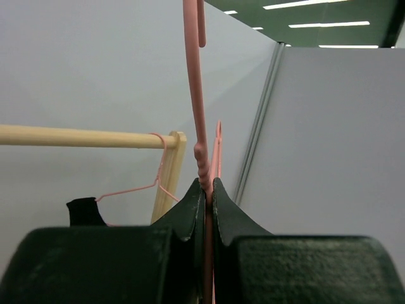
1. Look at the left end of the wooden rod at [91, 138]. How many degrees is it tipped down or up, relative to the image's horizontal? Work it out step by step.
Ends: left [0, 135]; right [163, 141]
Result: up by 2°
